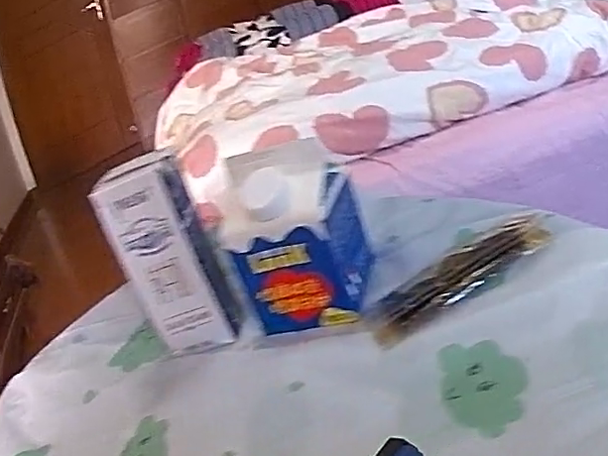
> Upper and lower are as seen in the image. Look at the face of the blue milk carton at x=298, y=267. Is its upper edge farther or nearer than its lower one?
Nearer.
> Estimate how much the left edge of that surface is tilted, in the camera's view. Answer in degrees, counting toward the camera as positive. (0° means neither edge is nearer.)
-16
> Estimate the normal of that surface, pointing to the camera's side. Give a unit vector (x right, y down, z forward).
[-0.24, 0.48, -0.84]
